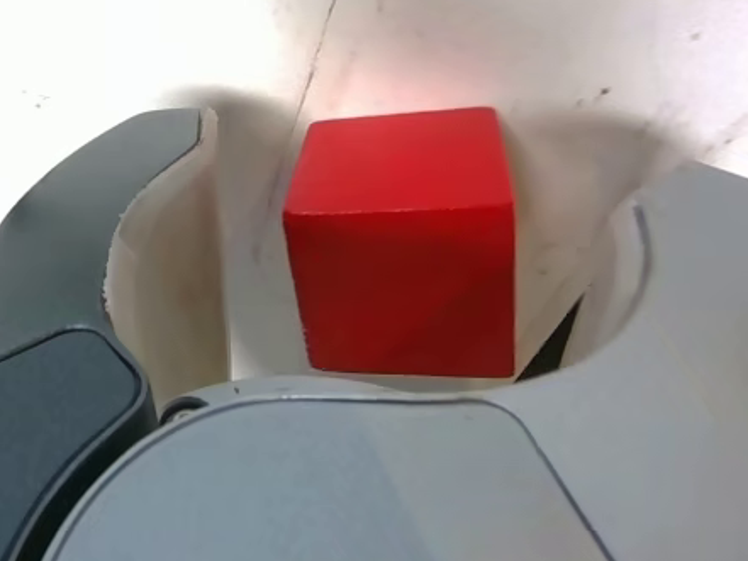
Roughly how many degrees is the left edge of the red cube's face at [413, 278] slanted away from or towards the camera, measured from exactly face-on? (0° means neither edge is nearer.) Away by 1 deg
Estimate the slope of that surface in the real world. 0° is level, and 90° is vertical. 2 deg
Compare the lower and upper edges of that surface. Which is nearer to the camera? Upper
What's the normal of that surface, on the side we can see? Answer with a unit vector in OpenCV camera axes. x=-0.06, y=0.58, z=-0.81
